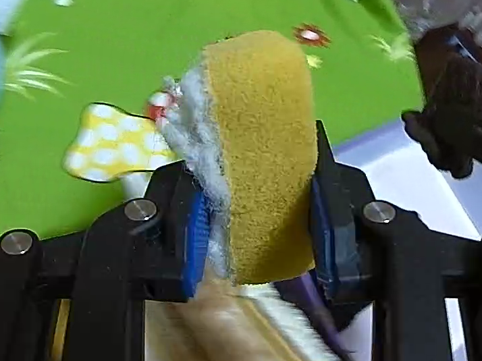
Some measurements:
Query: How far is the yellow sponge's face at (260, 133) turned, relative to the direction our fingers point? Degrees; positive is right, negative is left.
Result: 6
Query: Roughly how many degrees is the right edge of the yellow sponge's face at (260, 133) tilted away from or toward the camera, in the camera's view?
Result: 7 degrees away
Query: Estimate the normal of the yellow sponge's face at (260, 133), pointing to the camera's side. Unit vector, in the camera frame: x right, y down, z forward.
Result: [0.07, 0.24, -0.97]
